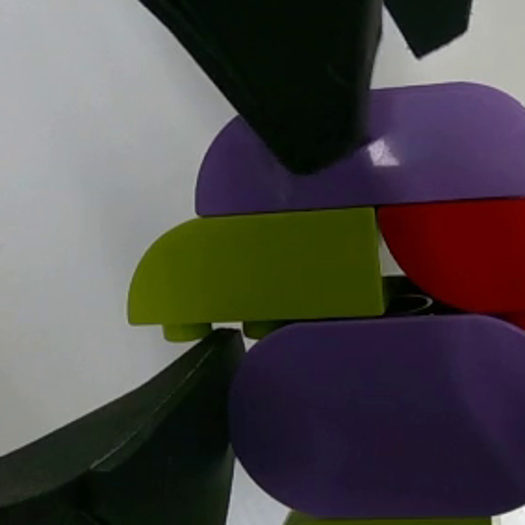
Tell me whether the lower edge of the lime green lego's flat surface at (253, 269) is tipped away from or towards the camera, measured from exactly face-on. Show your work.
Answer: Normal (right, down, forward): (-0.32, 0.23, -0.92)
Result: Away from the camera
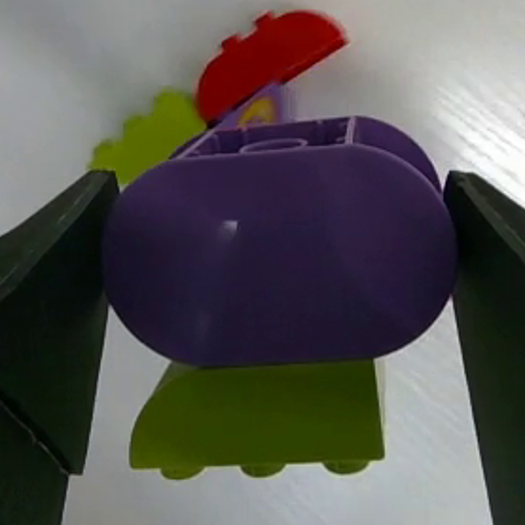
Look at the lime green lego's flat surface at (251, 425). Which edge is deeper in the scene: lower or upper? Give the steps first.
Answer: Normal (right, down, forward): (-0.15, 0.28, -0.95)
Result: The lower edge
